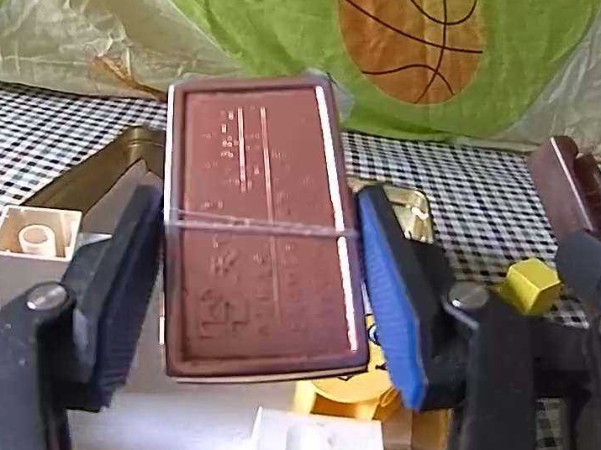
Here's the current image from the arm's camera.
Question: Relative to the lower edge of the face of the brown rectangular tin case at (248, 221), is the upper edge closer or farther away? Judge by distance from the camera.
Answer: Farther away.

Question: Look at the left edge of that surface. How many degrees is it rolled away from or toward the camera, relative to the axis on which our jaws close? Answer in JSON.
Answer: {"direction": "toward", "degrees": 1}

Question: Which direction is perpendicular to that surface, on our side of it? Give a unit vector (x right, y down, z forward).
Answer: (0.11, -0.33, -0.94)

